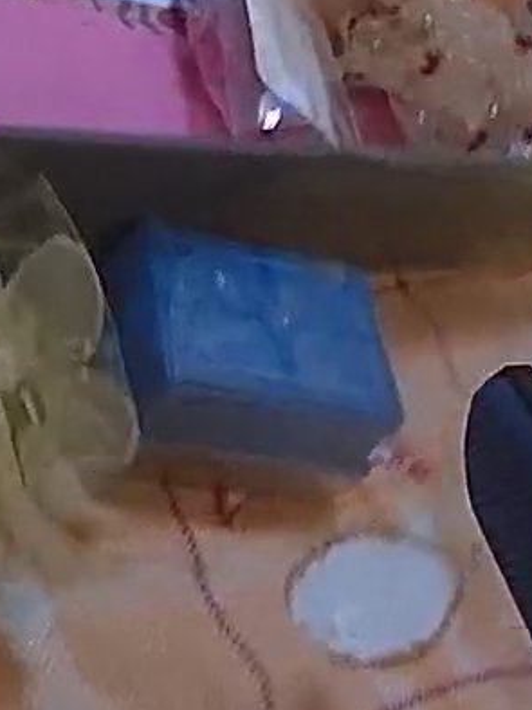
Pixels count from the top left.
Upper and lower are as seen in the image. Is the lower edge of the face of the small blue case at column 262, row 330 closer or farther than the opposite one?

Closer

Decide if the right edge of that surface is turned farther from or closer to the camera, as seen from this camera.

Farther from the camera

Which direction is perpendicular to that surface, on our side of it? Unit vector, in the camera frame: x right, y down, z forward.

(0.55, -0.50, -0.66)

